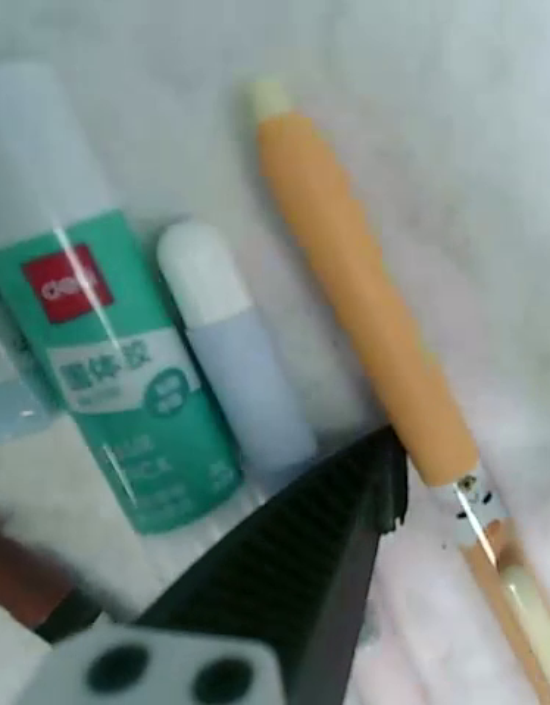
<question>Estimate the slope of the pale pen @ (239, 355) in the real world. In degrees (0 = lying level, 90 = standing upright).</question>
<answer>4°</answer>
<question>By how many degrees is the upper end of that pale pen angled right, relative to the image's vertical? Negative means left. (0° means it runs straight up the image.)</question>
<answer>-24</answer>
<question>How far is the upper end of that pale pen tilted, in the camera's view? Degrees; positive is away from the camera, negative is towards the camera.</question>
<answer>-10</answer>
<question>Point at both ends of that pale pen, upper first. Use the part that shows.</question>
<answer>(180, 221) and (295, 483)</answer>
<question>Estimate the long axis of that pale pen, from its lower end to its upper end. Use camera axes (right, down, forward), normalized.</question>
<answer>x=-0.37, y=-0.91, z=-0.18</answer>
